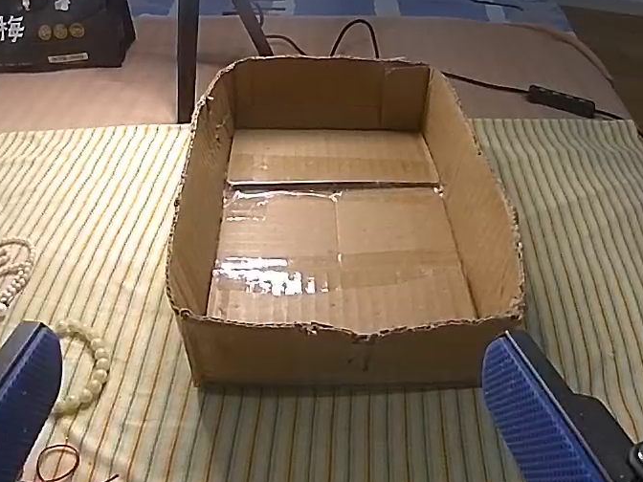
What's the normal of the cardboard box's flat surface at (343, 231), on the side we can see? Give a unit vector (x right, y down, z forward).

(0.02, -0.73, -0.69)

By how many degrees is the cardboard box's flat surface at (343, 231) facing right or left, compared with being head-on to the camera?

3 deg right

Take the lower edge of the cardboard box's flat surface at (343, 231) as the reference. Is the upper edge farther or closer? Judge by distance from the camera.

farther

